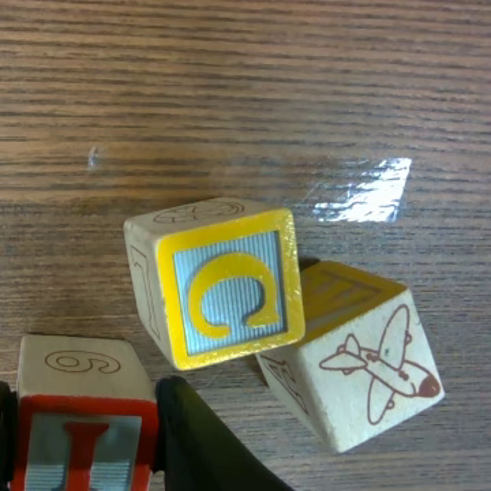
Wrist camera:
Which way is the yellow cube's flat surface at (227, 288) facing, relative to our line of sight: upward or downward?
downward
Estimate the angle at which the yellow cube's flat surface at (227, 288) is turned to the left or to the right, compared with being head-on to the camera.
to the right by 25 degrees
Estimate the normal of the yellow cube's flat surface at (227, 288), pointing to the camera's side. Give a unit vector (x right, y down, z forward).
[0.44, 0.18, -0.88]
